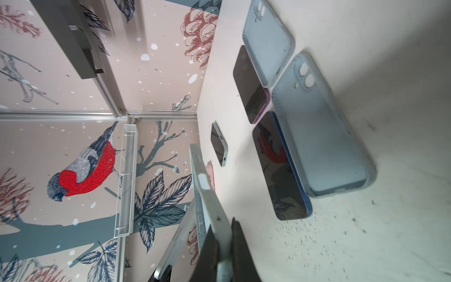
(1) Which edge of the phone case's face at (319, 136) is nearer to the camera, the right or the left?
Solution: right
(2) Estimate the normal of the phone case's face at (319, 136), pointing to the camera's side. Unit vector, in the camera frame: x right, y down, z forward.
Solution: x=-0.93, y=0.04, z=-0.35
